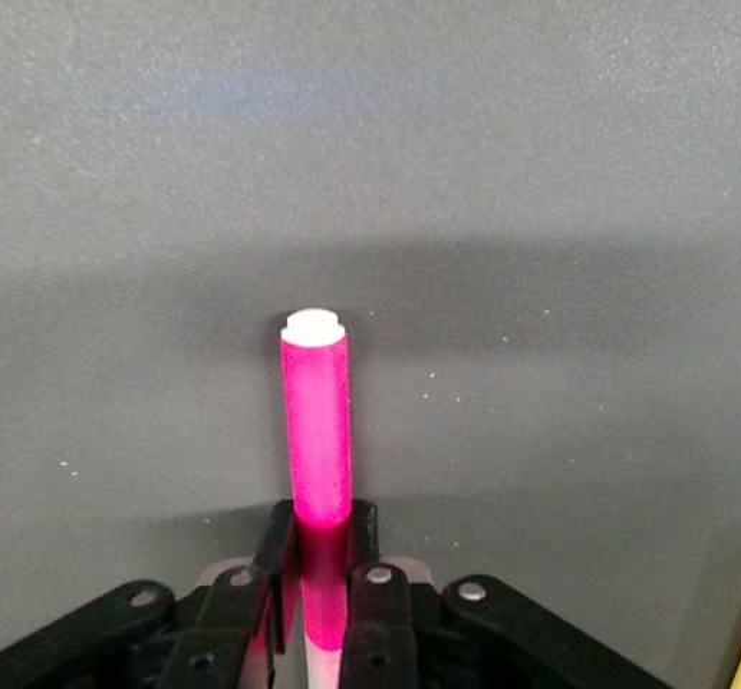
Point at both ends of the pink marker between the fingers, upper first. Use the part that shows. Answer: (316, 308) and (328, 688)
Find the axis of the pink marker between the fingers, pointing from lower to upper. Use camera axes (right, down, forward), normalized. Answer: (0.00, -0.95, -0.32)
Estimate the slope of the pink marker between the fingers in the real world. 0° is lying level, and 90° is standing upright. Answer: 2°.
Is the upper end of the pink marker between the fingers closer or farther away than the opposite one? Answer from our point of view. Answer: Closer.
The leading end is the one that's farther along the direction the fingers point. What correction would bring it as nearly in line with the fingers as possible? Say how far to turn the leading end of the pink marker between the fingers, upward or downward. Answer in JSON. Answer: {"turn": "up", "degrees": 75}
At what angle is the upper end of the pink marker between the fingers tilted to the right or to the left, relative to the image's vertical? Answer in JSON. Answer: {"direction": "left", "degrees": 2}
